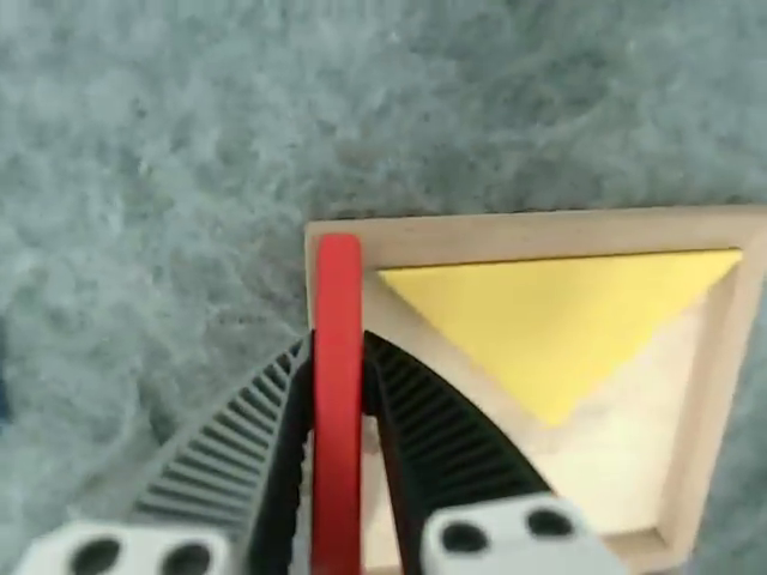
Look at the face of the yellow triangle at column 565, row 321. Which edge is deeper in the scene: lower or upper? The lower edge.
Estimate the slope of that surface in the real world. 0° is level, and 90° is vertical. 2°.
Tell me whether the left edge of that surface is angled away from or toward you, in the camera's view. Toward me.
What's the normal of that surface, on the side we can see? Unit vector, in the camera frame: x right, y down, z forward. [0.09, 0.33, -0.94]
